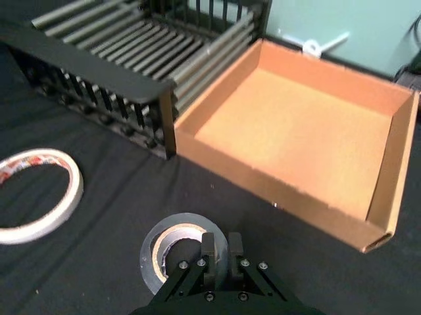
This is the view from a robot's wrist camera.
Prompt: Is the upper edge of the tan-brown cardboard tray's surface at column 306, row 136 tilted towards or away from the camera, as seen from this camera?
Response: Away

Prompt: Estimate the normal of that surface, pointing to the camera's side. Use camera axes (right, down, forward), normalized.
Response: (0.03, -0.62, -0.78)

